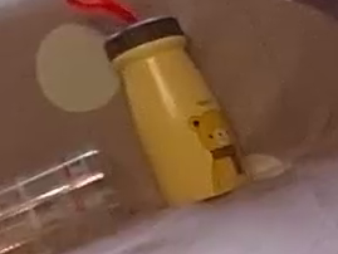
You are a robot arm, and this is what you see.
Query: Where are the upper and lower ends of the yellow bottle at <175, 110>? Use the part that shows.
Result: <138, 22> and <209, 200>
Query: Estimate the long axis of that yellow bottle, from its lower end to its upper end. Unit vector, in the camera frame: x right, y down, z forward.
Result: x=-0.33, y=-0.92, z=0.19
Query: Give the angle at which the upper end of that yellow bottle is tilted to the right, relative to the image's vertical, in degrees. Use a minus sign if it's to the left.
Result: -22
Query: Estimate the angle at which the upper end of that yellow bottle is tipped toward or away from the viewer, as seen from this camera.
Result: 12° away from the viewer.
